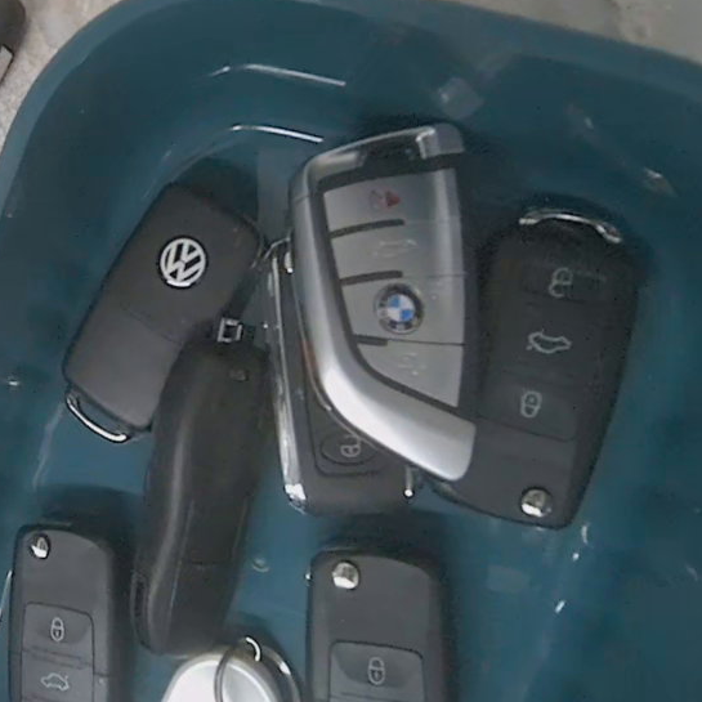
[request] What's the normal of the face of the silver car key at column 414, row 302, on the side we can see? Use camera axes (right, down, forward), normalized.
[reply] x=0.19, y=-0.18, z=-0.97
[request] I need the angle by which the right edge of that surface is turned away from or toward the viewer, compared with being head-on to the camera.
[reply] away by 15 degrees
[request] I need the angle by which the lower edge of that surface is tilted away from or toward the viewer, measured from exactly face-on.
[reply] toward by 14 degrees
